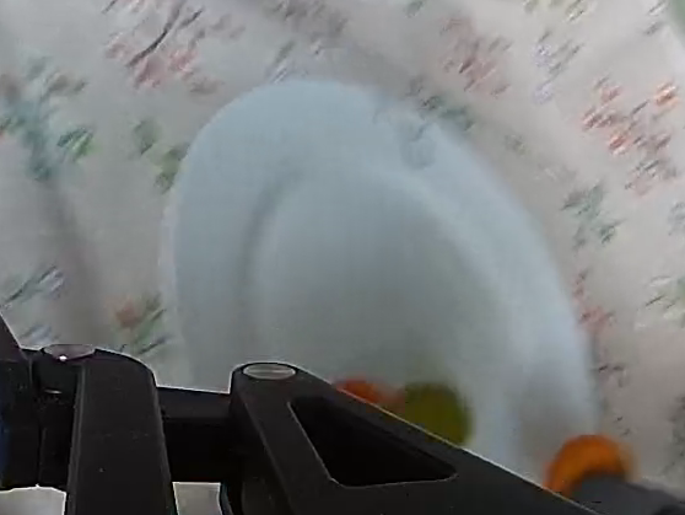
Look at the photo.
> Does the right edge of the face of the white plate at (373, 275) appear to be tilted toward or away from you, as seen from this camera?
away
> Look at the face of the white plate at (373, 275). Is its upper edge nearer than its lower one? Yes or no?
no
